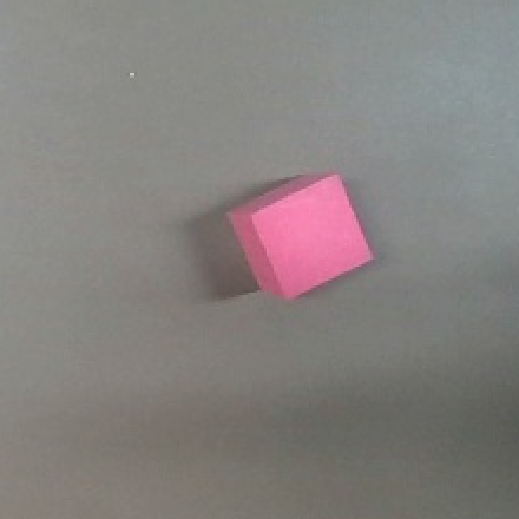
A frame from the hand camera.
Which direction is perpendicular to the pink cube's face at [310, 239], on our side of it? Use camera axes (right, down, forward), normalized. x=0.23, y=0.07, z=-0.97
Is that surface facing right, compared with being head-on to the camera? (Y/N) Y
